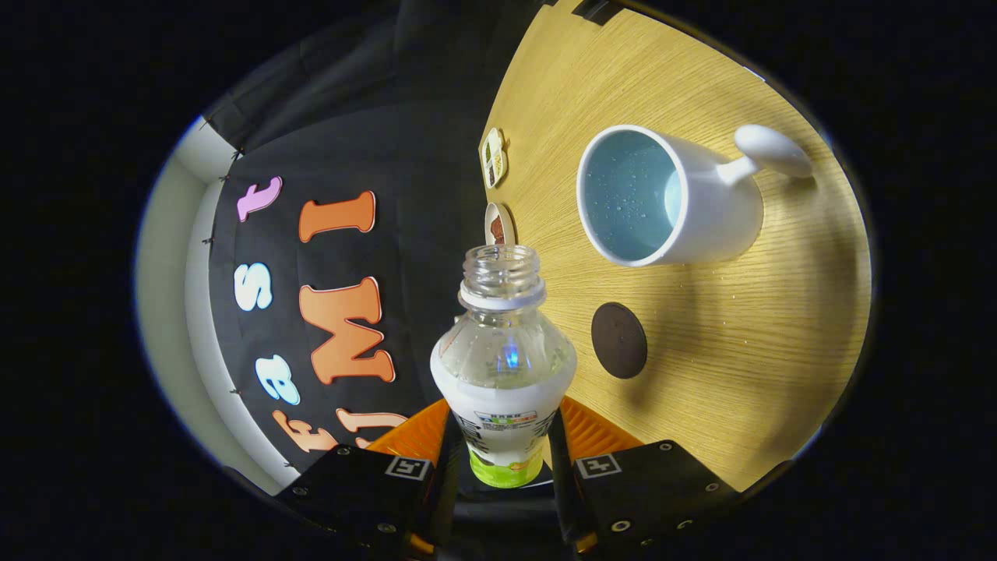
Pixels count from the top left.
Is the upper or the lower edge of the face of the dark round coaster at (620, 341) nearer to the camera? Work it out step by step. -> Normal (right, down, forward): [-0.95, 0.09, -0.30]
Result: the upper edge
